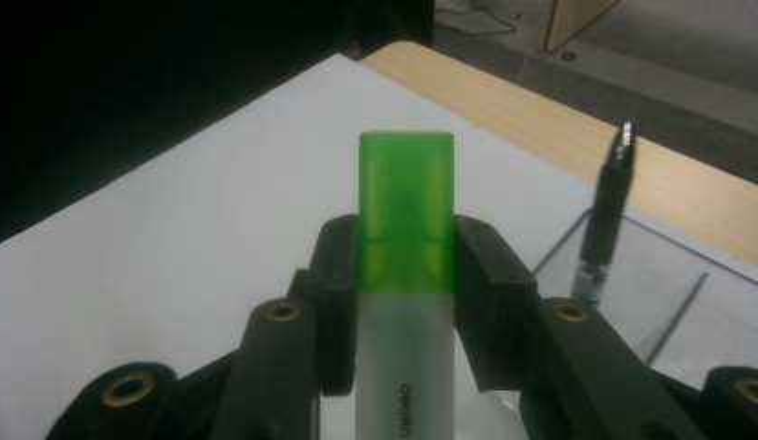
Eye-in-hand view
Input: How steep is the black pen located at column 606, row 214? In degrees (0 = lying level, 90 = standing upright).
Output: 60°
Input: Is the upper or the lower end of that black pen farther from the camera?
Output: Lower
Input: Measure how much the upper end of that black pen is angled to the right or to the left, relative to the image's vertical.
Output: 15° right
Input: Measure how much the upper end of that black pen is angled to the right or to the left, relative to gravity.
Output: 15° left
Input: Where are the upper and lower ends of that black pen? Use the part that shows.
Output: column 629, row 121 and column 583, row 302
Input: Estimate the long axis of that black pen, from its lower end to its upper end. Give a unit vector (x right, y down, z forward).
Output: x=0.03, y=-0.92, z=-0.38
